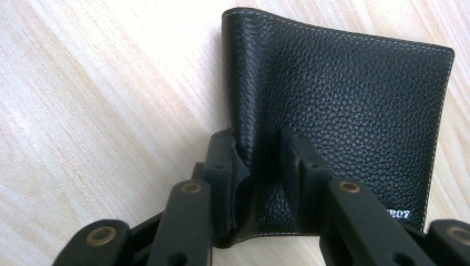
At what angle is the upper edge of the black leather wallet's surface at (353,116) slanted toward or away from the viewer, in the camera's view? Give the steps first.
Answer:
Normal (right, down, forward): (0.14, 0.08, -0.99)
Result: 2° toward the viewer
